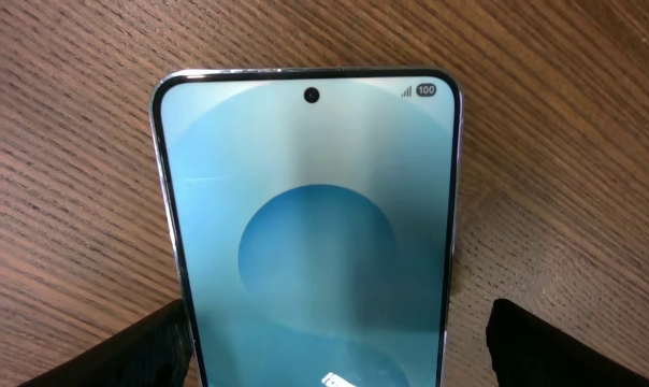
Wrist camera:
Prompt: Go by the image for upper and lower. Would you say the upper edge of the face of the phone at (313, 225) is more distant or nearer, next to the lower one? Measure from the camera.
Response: Nearer

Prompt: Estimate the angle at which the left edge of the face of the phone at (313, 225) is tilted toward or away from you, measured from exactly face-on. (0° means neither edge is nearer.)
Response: Toward me by 1 deg

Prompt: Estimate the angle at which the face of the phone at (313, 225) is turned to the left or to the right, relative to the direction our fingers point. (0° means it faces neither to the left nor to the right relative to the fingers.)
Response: To the right by 6 deg

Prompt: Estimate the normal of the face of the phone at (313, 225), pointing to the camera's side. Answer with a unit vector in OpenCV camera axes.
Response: [0.05, 0.26, -0.96]

